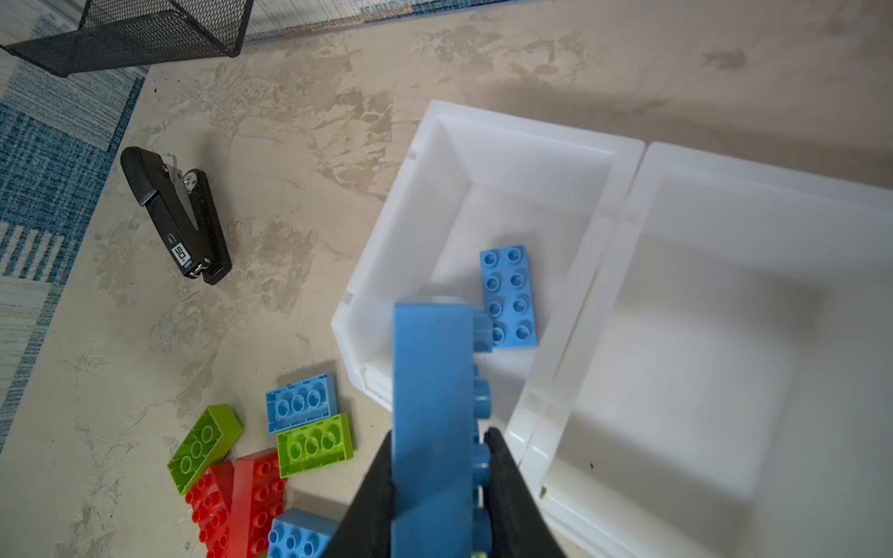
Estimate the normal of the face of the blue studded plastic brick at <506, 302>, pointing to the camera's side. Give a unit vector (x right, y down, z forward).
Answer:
x=-0.28, y=-0.18, z=-0.94
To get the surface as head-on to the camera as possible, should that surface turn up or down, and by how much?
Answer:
Turn it down by 7 degrees.
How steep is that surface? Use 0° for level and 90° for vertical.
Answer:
3 degrees.
